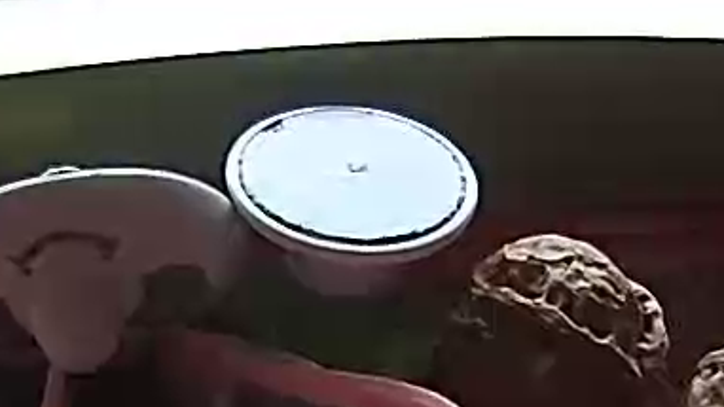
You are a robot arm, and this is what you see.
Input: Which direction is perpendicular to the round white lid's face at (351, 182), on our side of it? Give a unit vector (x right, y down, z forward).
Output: x=0.08, y=-0.76, z=-0.64
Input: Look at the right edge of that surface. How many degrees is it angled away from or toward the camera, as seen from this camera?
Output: away from the camera by 6°
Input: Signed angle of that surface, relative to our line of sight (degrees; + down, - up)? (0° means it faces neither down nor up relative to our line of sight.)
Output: -51
